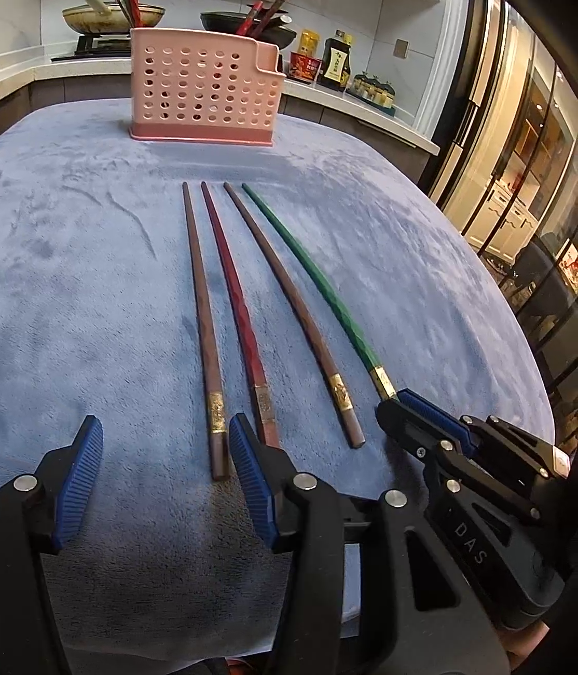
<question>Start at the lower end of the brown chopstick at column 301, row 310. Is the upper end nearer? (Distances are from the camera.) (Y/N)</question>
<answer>N</answer>
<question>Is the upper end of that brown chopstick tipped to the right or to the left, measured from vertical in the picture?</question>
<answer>left</answer>
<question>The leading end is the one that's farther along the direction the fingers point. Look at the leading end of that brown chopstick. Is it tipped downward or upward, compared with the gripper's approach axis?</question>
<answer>up</answer>
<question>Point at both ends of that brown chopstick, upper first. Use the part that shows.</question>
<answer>column 224, row 183 and column 359, row 447</answer>
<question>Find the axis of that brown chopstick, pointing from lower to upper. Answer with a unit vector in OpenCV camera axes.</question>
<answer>[-0.37, -0.80, 0.47]</answer>
